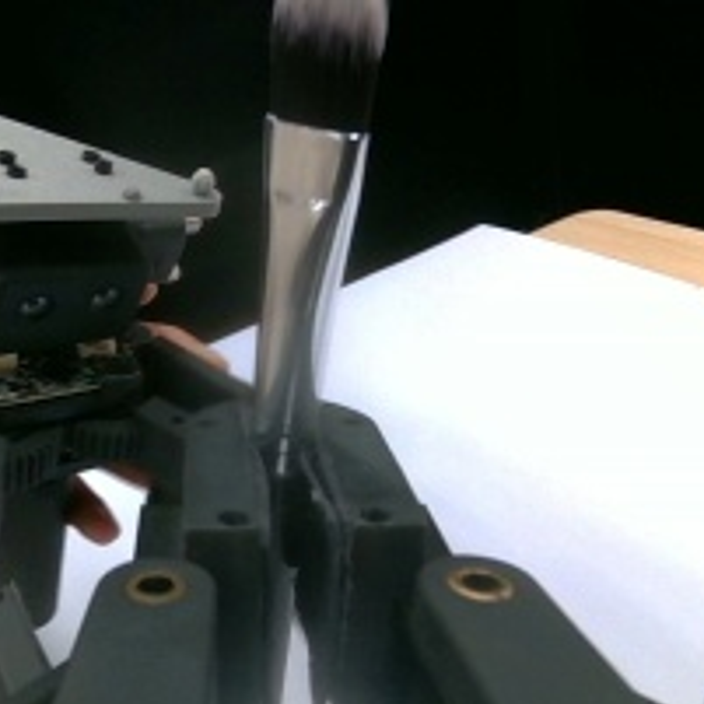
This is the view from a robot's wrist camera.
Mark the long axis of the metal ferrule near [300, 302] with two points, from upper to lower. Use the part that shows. [320, 121] and [281, 471]
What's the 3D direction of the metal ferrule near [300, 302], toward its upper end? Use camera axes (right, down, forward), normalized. [0.13, -0.87, -0.47]
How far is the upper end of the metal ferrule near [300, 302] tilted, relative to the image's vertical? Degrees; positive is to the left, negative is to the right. -6
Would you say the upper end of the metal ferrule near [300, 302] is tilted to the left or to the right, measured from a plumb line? To the right.
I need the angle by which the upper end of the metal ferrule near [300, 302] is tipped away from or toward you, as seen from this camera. 26° toward me.
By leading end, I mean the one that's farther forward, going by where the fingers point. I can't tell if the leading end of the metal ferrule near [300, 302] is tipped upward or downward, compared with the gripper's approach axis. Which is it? Downward.
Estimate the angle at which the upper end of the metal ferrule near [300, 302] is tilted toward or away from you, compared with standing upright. 3° toward me.
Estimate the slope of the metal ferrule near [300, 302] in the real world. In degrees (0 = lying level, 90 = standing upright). 71°.
